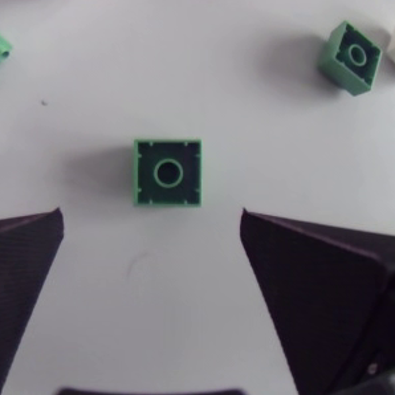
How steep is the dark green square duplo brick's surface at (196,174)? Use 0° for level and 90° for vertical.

3 degrees

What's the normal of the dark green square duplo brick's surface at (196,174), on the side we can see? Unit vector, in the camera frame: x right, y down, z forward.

x=0.09, y=0.14, z=-0.99

